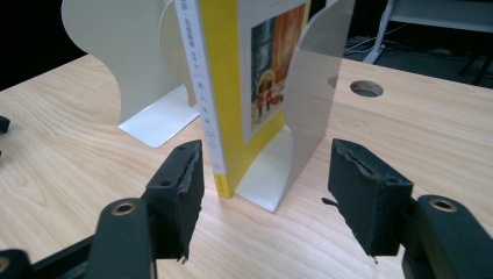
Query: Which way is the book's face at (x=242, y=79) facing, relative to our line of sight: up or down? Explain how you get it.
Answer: Normal (right, down, forward): x=0.83, y=0.37, z=-0.41
Result: down
